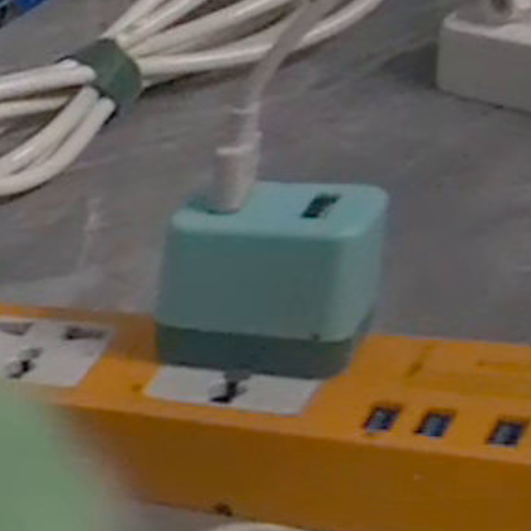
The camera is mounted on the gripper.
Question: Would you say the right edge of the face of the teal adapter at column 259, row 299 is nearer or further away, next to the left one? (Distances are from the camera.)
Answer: nearer

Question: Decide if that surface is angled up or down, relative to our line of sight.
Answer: down

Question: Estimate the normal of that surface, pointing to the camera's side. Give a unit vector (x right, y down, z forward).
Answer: (-0.27, 0.47, -0.84)

